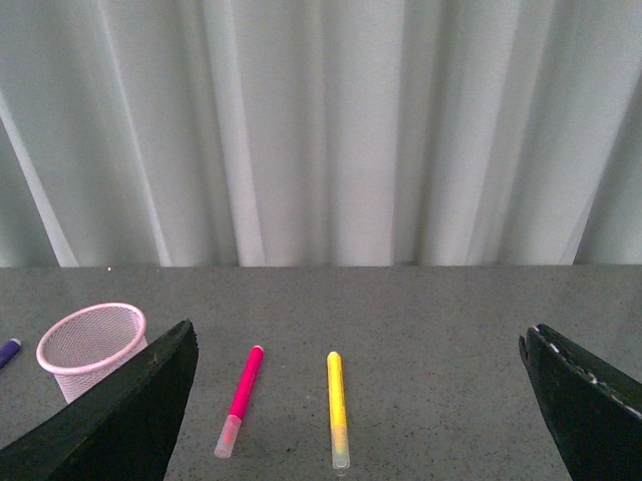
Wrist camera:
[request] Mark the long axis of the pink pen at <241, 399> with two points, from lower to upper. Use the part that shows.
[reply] <220, 457> and <259, 346>
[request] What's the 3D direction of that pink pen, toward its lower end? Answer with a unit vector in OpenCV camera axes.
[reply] [-0.12, 0.48, -0.87]
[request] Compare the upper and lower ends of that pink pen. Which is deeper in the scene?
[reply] the upper end
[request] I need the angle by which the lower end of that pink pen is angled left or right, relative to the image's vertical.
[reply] left by 19 deg
